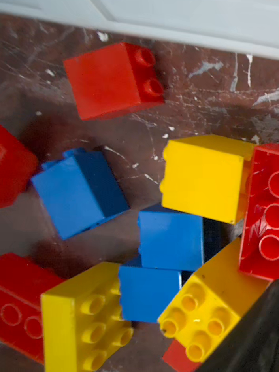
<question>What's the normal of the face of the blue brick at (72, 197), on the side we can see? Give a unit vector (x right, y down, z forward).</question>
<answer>x=-0.70, y=0.22, z=-0.68</answer>
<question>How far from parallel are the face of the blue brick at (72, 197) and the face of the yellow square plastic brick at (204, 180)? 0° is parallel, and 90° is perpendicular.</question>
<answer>1 degree</answer>
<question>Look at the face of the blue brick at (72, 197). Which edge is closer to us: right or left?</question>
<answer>the right edge</answer>
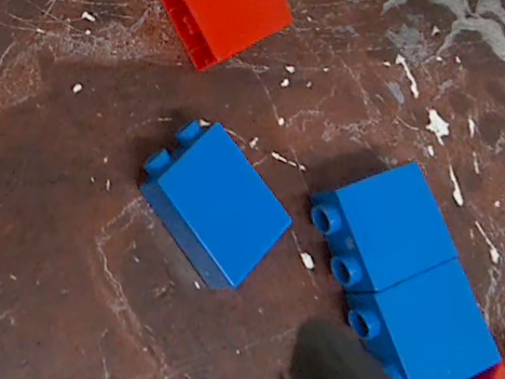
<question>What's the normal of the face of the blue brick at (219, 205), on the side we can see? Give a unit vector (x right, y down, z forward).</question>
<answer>x=0.53, y=-0.13, z=-0.84</answer>
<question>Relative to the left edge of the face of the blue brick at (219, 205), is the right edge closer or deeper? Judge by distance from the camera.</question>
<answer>deeper</answer>
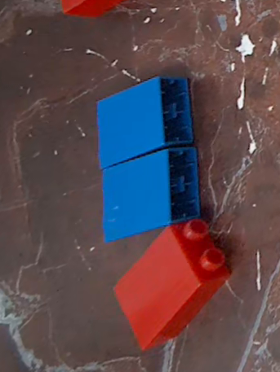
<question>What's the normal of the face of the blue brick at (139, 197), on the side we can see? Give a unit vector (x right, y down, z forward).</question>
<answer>x=-0.79, y=0.03, z=-0.61</answer>
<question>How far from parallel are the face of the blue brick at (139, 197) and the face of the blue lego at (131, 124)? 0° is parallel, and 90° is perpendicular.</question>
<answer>0 degrees</answer>
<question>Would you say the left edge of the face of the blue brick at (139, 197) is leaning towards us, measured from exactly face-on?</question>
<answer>nope</answer>
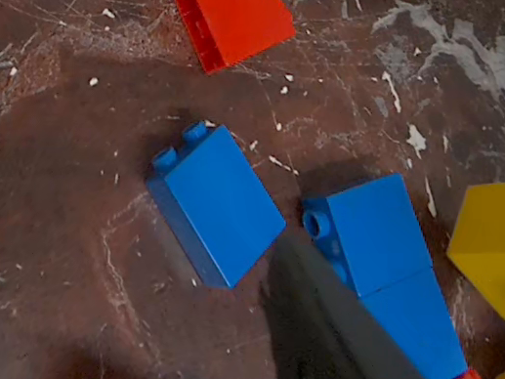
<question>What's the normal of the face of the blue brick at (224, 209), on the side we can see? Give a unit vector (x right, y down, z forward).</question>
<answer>x=0.56, y=-0.09, z=-0.82</answer>
